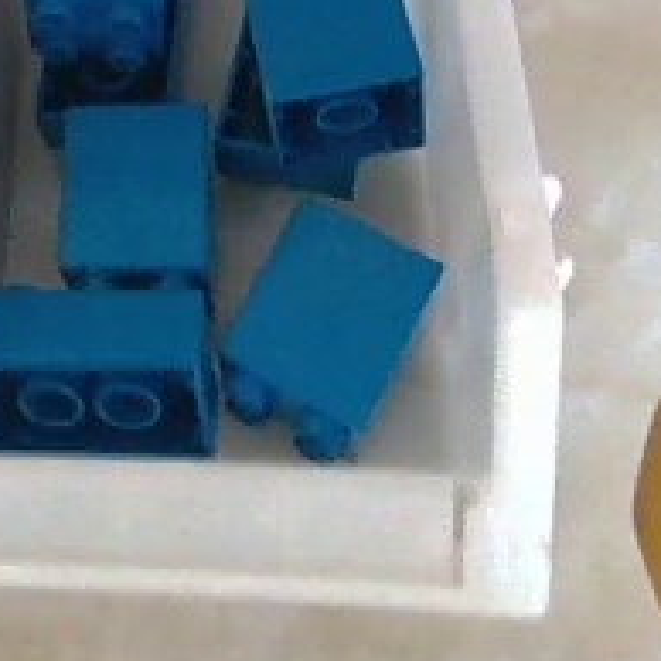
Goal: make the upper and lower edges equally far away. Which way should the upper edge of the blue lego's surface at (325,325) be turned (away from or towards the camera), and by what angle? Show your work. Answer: Normal (right, down, forward): x=0.03, y=-0.28, z=-0.96
Result: Turn it 16° towards the camera.
